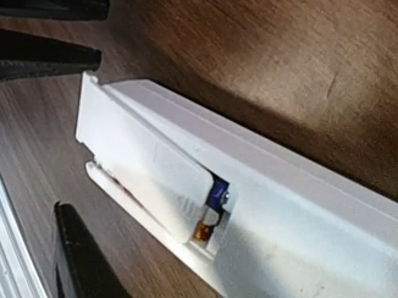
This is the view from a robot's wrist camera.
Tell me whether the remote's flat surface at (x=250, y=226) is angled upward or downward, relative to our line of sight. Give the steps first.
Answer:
Normal (right, down, forward): x=-0.64, y=0.17, z=-0.75
Result: Down.
